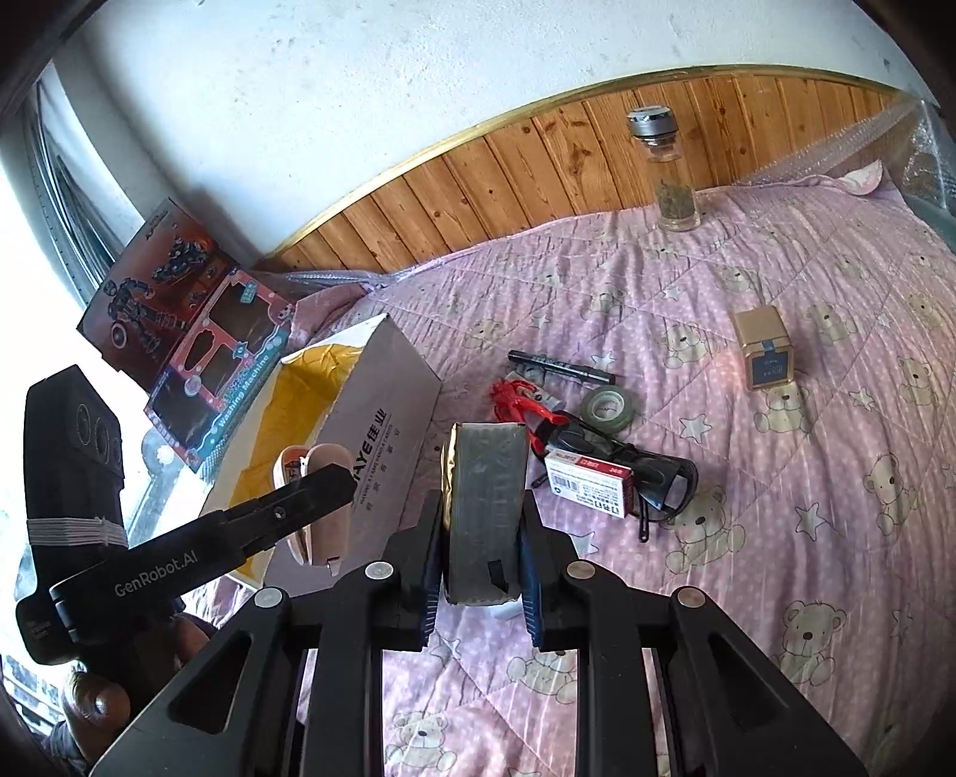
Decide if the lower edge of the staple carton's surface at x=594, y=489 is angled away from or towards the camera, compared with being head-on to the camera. Away from the camera.
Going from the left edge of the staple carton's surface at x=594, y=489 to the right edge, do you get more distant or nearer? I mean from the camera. Nearer.
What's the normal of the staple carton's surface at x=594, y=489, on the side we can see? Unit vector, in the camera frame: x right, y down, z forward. x=-0.70, y=0.46, z=-0.55
